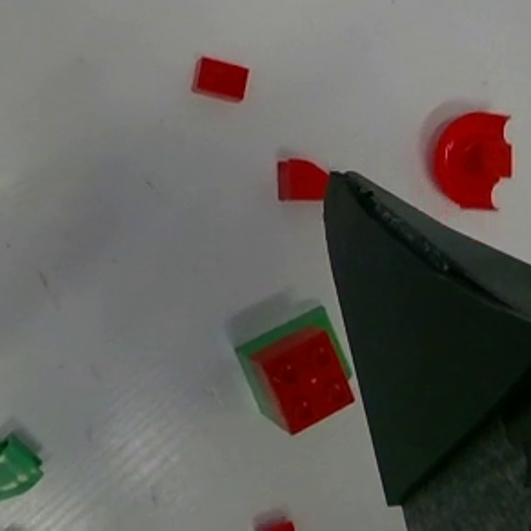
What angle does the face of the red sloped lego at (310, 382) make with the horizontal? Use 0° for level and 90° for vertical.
3 degrees
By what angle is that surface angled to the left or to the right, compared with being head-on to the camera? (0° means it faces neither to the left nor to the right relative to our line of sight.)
23 degrees right
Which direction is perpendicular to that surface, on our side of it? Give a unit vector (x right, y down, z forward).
(0.33, 0.00, -0.94)
